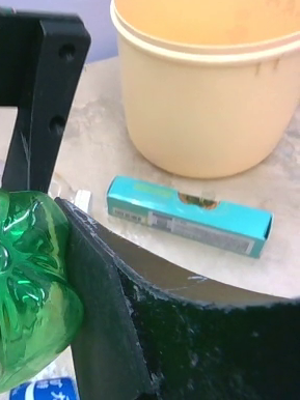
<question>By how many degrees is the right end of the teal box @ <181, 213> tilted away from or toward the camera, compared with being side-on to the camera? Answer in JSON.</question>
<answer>{"direction": "toward", "degrees": 5}</answer>
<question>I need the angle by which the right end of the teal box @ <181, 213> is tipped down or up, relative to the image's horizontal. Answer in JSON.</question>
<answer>{"direction": "down", "degrees": 16}</answer>
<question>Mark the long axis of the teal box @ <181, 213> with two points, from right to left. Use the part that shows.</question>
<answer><268, 238> and <107, 192></answer>
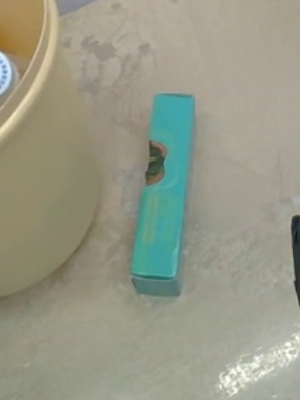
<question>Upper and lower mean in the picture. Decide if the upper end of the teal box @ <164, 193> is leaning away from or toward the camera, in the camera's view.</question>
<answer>away</answer>
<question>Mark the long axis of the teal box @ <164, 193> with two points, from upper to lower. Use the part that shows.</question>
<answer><177, 93> and <151, 296></answer>
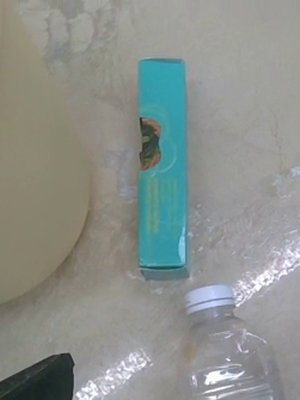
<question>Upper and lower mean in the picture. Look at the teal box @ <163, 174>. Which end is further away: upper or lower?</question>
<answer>upper</answer>
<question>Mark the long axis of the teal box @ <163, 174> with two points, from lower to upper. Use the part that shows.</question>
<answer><162, 278> and <164, 59></answer>
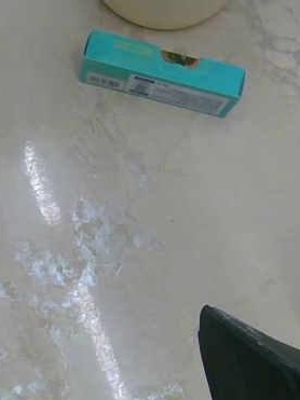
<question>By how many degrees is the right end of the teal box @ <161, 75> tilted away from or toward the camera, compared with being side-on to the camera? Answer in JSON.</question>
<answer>{"direction": "away", "degrees": 7}</answer>
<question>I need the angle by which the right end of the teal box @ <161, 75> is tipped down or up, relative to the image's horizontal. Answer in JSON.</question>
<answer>{"direction": "down", "degrees": 15}</answer>
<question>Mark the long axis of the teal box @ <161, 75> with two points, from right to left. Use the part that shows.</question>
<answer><239, 97> and <83, 54></answer>
